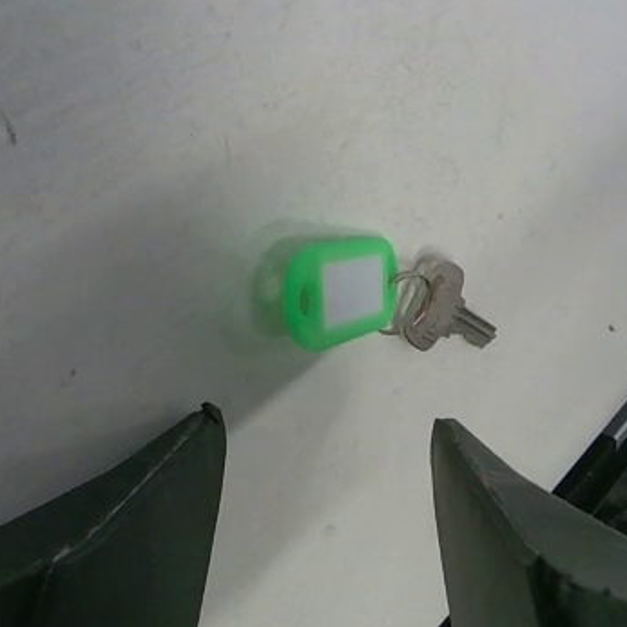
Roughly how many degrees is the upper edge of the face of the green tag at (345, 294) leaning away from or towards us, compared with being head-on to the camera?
7° towards us
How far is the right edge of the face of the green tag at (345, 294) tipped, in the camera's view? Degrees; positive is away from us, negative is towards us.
59
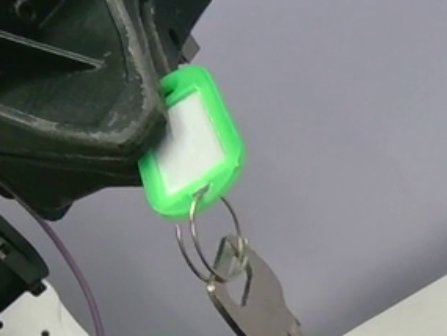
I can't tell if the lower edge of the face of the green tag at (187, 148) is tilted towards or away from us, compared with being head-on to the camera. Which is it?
towards us
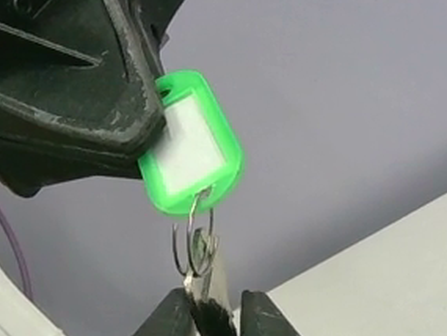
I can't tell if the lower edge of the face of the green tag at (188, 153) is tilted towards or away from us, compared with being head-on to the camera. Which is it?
towards us
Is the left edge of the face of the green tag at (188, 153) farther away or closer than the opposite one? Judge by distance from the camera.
farther away
